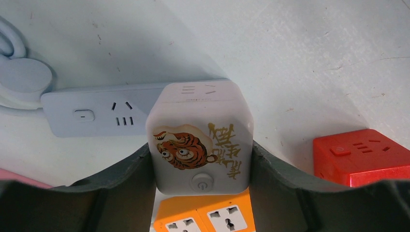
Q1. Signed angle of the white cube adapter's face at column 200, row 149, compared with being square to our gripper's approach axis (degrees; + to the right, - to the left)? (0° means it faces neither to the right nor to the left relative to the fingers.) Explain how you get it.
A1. Normal (right, down, forward): [-0.03, 0.40, -0.91]
Fingers: [0.00, -0.76, 0.65]
Result: -1

